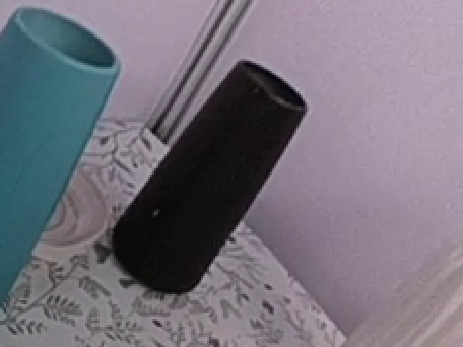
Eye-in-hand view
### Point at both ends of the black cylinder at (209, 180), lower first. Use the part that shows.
(138, 281) and (277, 76)

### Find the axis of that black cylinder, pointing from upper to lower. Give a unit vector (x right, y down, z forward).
[-0.55, 0.77, 0.32]

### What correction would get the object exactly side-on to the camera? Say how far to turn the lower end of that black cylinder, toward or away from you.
Turn it 21 degrees toward me.

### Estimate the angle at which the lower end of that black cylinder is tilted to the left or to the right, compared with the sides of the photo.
34 degrees to the left.

